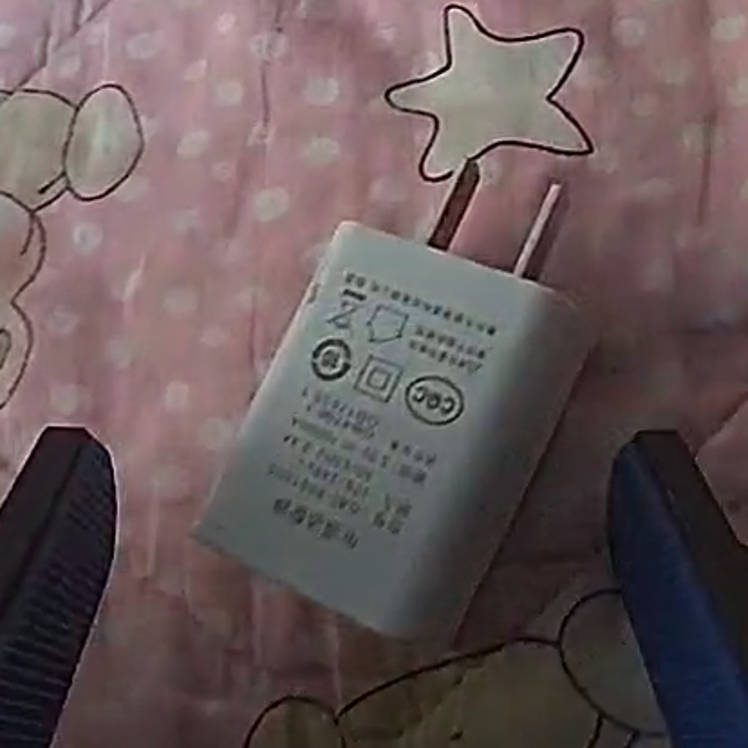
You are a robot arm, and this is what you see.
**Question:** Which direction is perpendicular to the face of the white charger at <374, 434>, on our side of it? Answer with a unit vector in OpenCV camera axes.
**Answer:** x=-0.31, y=-0.27, z=-0.91

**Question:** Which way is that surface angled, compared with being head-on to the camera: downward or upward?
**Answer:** Upward

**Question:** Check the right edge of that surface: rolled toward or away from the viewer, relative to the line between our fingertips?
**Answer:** Toward the viewer

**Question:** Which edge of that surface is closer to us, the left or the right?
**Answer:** The right edge

